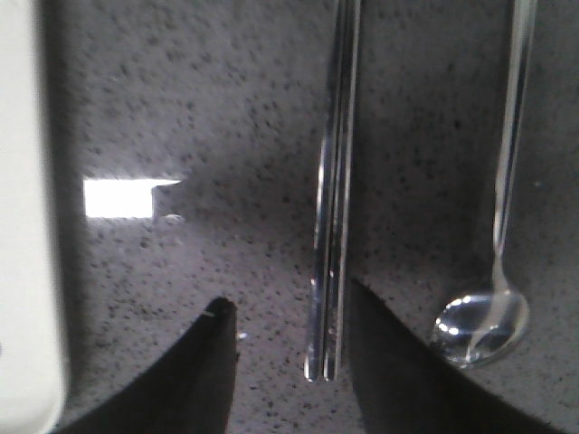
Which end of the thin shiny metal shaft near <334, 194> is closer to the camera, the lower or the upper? the upper end
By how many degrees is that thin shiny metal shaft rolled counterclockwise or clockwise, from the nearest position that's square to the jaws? clockwise by 4 degrees
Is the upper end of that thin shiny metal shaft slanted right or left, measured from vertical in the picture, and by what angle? right by 4 degrees
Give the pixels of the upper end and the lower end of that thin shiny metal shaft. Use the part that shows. <347, 0> and <321, 381>
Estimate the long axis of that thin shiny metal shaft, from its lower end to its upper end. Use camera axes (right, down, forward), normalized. (0.04, -0.96, -0.27)
